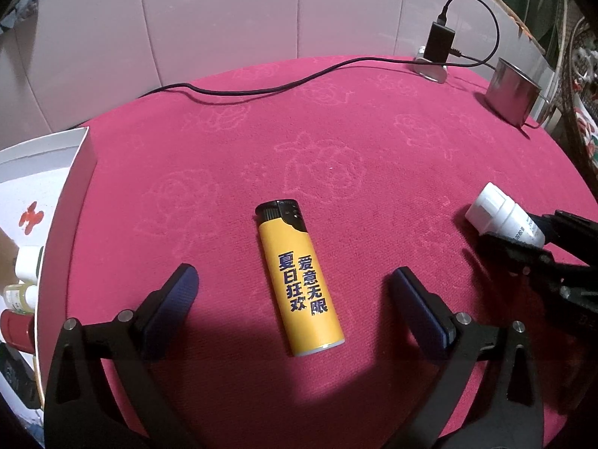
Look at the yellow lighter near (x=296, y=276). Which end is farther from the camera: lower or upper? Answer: upper
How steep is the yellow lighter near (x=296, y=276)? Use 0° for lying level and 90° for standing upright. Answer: 1°
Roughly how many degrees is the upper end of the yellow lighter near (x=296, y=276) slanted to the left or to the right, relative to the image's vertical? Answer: 17° left
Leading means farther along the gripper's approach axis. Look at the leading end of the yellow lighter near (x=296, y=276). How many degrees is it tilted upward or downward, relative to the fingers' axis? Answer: 41° up
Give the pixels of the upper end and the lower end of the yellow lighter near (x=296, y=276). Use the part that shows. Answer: (x=274, y=200) and (x=319, y=351)
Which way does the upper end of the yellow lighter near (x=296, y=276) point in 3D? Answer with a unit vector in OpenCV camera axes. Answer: [-0.28, -0.84, 0.46]
